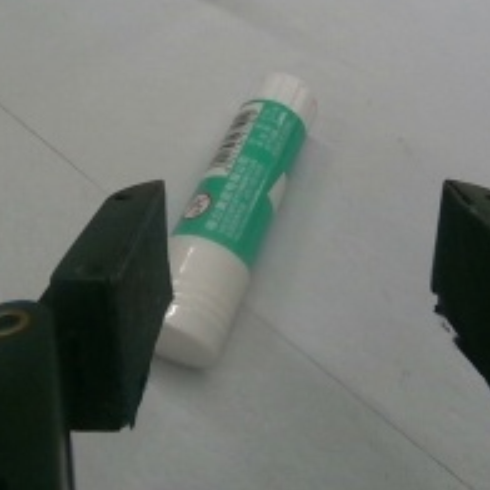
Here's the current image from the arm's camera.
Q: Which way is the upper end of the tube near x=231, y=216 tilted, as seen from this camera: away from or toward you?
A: Away.
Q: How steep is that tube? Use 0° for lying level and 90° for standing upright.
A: 1 deg.
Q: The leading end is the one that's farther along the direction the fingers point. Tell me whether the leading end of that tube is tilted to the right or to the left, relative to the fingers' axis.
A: Right.
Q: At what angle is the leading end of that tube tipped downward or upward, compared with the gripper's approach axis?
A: Up by 36 deg.
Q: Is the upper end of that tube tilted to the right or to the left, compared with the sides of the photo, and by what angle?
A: Right by 22 deg.
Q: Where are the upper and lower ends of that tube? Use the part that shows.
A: x=289, y=75 and x=171, y=362
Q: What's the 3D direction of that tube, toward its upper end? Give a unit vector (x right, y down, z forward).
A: [0.31, -0.82, 0.48]
